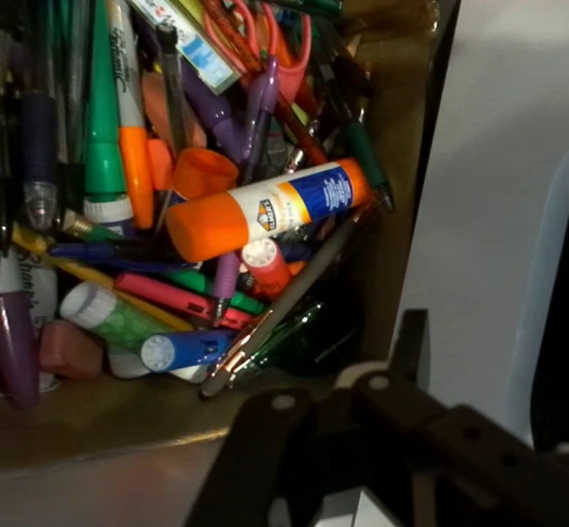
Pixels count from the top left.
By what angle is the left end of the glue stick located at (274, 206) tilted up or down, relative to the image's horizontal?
18° down
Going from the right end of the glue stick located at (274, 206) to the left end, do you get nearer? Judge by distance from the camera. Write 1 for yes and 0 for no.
1
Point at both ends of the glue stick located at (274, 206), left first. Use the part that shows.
(171, 240) and (367, 175)
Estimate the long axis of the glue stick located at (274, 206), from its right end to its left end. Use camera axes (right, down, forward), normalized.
x=-0.84, y=0.37, z=-0.39
